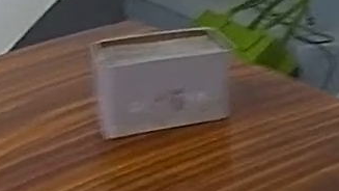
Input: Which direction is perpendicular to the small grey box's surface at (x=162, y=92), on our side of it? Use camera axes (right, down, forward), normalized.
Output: (0.23, 0.28, -0.93)
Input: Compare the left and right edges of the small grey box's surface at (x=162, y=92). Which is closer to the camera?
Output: left
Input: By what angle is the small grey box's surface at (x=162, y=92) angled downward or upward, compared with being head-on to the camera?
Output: 16° down
